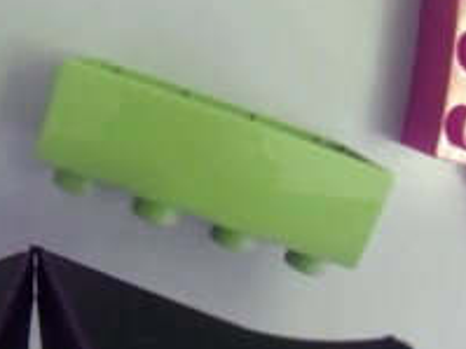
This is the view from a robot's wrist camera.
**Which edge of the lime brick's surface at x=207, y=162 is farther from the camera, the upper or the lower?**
Lower

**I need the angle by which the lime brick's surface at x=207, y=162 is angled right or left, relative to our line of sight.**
Right by 1 deg

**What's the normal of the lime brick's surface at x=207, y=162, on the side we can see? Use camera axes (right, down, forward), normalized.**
(0.06, 0.21, -0.98)

